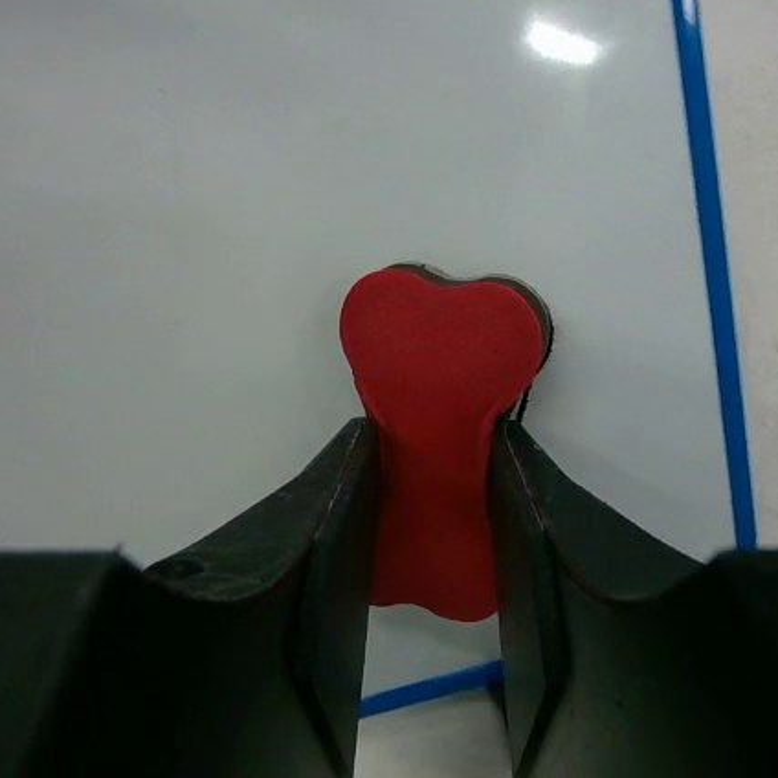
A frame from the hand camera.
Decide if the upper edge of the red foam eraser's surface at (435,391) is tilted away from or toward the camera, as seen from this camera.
toward the camera

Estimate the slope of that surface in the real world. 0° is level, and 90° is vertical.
31 degrees

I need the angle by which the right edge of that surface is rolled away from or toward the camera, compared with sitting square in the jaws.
toward the camera by 9 degrees

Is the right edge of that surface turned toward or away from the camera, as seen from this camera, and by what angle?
toward the camera by 9 degrees

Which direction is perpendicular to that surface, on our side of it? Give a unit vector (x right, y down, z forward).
x=-0.22, y=0.18, z=-0.96

